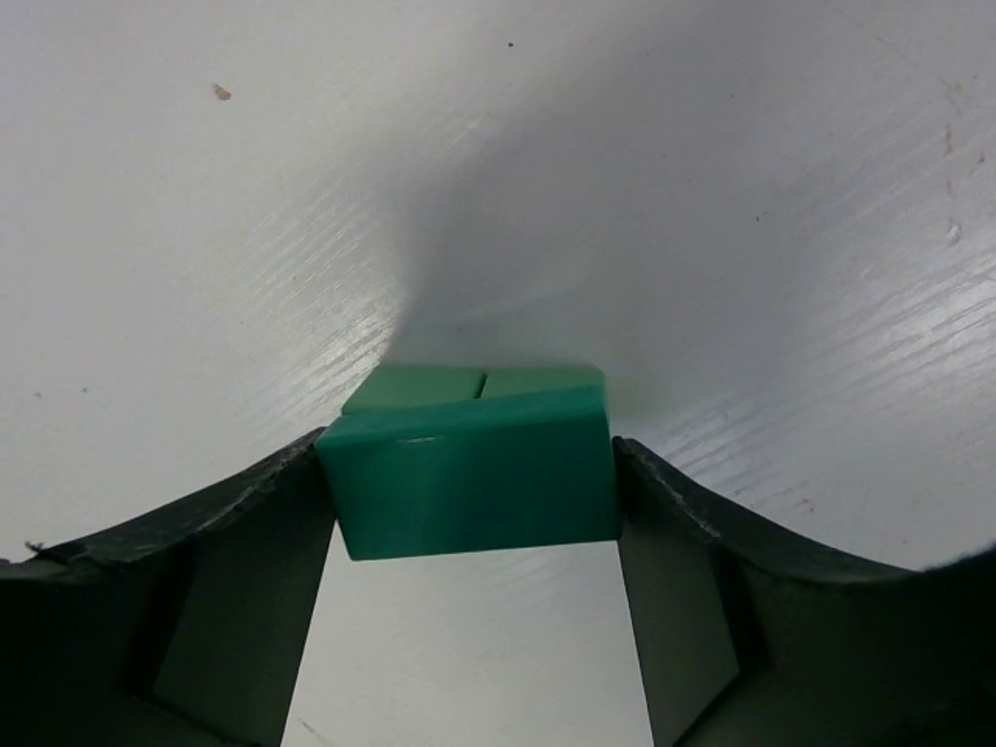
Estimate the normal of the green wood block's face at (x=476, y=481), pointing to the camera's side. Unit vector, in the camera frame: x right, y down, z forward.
(-0.09, 0.32, -0.94)
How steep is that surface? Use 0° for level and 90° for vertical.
1 degree
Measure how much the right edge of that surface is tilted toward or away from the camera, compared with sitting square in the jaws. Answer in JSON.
{"direction": "toward", "degrees": 5}
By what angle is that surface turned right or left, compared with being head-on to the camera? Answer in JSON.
{"direction": "left", "degrees": 8}
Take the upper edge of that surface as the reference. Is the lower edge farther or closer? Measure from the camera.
farther
